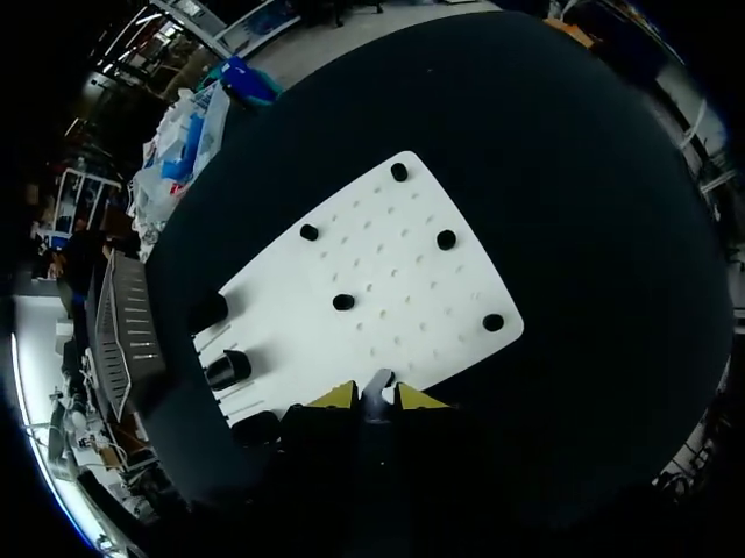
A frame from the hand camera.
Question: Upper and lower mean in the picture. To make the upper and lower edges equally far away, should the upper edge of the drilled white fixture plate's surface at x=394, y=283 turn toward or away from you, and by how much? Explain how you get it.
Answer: Normal (right, down, forward): x=-0.28, y=-0.07, z=-0.96
Result: Turn it 3° toward me.

